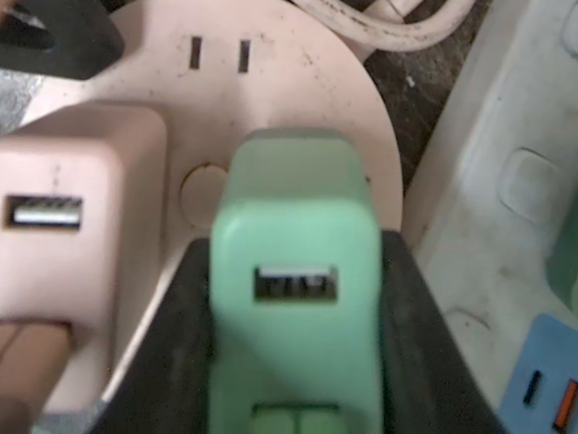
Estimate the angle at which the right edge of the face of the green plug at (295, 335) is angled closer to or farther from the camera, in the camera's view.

2° farther

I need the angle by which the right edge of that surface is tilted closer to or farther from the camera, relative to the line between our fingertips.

1° farther

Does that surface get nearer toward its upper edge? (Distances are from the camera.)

yes

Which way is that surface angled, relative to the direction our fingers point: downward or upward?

up

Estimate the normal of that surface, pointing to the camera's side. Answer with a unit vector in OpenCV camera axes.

(0.01, 0.25, -0.97)

